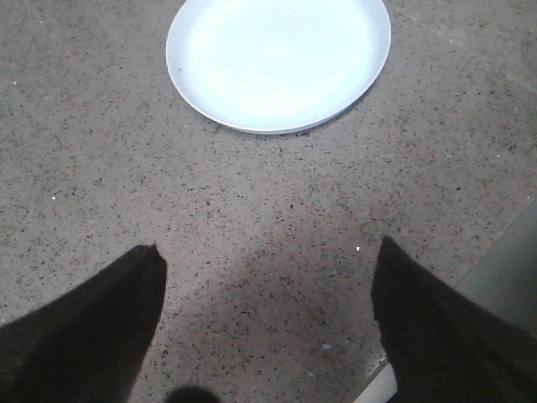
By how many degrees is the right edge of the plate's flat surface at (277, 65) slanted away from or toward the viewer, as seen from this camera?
7 degrees toward
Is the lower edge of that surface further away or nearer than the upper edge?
nearer
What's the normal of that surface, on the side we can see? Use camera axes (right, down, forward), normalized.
[-0.11, -0.40, -0.91]
